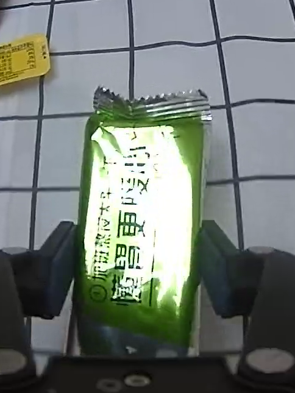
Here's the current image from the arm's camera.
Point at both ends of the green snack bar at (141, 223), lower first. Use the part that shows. (132, 359) and (149, 87)
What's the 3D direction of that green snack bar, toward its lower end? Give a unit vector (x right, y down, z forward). (-0.06, 0.98, -0.18)
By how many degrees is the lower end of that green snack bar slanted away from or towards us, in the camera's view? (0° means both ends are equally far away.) Towards by 7 degrees
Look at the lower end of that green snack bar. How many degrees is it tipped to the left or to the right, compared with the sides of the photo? Left by 4 degrees
